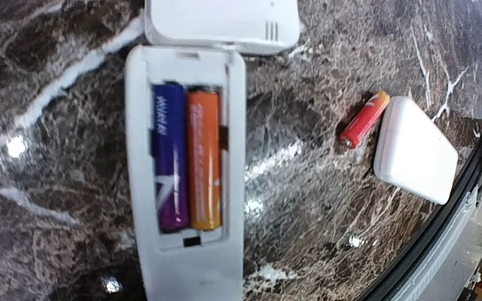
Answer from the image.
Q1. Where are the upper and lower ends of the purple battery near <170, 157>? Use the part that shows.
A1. <168, 83> and <175, 231>

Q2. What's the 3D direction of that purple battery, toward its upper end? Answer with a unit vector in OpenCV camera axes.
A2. (0.00, -0.99, -0.10)

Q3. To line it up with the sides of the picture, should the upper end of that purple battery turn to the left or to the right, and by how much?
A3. turn it 3 degrees right

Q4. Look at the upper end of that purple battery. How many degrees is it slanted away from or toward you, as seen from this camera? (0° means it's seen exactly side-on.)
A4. 7 degrees toward

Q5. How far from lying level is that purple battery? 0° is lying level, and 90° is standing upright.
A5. 1 degree

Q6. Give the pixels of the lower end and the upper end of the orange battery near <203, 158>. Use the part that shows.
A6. <206, 230> and <202, 87>

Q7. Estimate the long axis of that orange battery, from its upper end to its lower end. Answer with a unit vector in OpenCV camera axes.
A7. (0.01, 1.00, 0.07)

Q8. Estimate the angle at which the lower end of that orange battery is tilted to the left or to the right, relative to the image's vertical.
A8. 1 degree right

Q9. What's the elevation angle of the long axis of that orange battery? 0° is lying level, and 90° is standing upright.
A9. 3 degrees

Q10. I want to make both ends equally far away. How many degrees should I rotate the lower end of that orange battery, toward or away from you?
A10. turn it 6 degrees toward me

